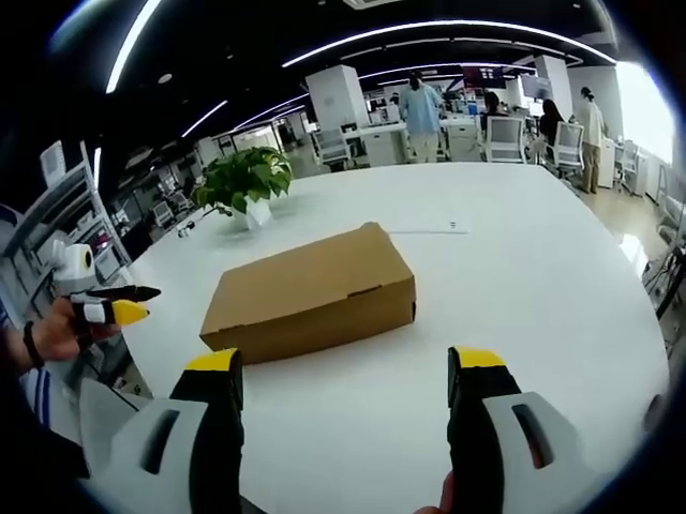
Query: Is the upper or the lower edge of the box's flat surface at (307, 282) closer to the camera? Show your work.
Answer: Normal (right, down, forward): x=-0.25, y=-0.80, z=-0.55
Result: the lower edge
